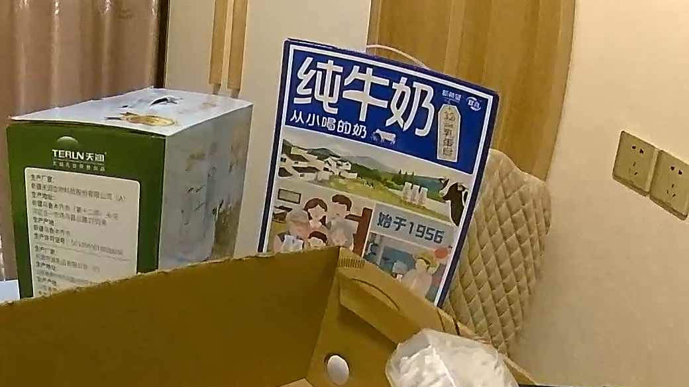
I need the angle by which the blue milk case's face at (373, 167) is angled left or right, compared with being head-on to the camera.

0°

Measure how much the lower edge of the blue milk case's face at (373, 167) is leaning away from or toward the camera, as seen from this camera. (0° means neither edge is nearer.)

away by 11°

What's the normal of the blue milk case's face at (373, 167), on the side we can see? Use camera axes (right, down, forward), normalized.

[-0.06, 0.24, -0.97]

